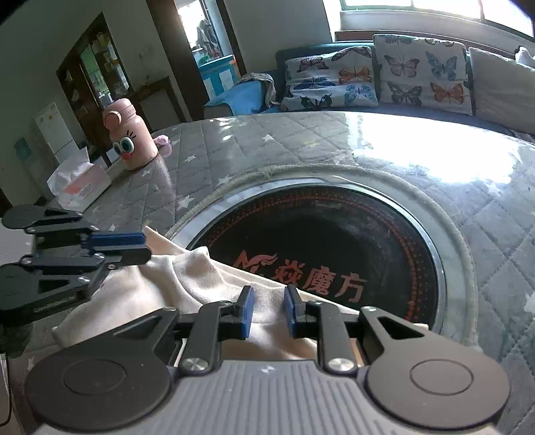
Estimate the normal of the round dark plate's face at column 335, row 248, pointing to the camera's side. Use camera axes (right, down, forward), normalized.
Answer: [-0.24, -0.72, -0.65]
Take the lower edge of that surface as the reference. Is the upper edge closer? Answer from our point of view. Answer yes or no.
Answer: no
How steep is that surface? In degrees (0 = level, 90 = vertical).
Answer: 0°
